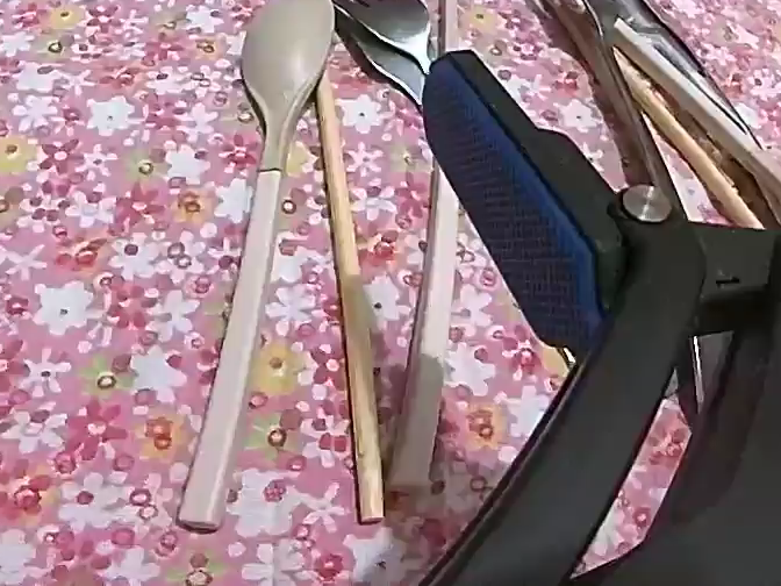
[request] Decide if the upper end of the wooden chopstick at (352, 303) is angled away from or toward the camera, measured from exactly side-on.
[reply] Away
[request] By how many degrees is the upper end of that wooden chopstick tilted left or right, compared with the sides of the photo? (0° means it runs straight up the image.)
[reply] 7 deg left
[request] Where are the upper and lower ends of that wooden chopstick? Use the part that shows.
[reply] (318, 78) and (372, 524)
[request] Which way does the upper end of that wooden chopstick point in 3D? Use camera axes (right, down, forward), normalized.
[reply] [-0.18, -0.87, 0.47]
